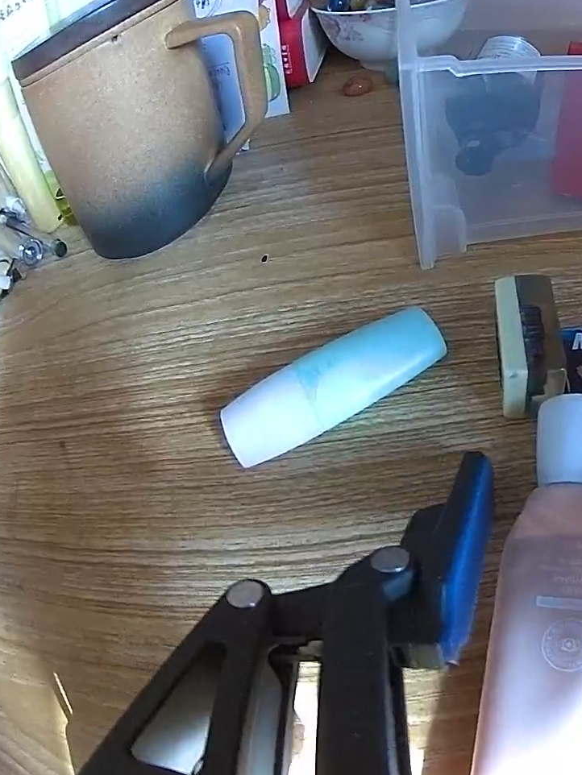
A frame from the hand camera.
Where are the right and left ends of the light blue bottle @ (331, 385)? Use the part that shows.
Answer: (436, 323) and (229, 448)
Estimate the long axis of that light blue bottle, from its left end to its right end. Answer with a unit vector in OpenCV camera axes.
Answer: (0.87, -0.50, -0.02)
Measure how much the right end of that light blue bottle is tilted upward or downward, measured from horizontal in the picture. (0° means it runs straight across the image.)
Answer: upward by 31 deg
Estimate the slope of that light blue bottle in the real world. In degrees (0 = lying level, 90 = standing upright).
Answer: 1 deg
